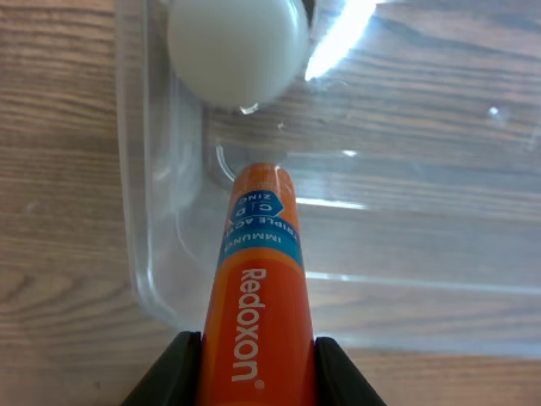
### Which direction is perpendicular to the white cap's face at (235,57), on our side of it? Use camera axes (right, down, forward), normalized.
[0.00, 0.44, -0.90]

